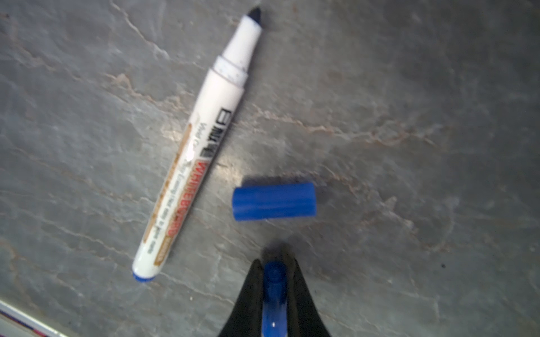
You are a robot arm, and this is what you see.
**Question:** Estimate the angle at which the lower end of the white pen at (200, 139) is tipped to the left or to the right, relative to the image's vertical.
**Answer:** to the left by 23°

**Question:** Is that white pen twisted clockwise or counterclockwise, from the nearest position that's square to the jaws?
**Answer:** clockwise

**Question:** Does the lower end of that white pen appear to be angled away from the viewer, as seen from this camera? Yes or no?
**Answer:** yes

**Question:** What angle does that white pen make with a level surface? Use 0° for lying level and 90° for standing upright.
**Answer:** 2°

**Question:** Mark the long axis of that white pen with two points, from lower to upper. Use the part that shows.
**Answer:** (139, 281) and (257, 7)

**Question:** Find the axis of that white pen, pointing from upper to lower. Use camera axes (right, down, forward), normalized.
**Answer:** (-0.49, 0.81, 0.31)

